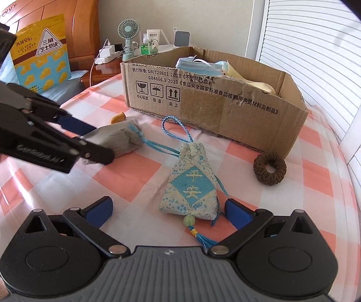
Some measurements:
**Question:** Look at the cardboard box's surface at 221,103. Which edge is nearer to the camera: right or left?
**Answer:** The right edge

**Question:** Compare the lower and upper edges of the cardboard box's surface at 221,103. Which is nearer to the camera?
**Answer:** The upper edge

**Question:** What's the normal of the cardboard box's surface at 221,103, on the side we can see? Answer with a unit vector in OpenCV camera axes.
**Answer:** (-0.44, 0.59, -0.68)

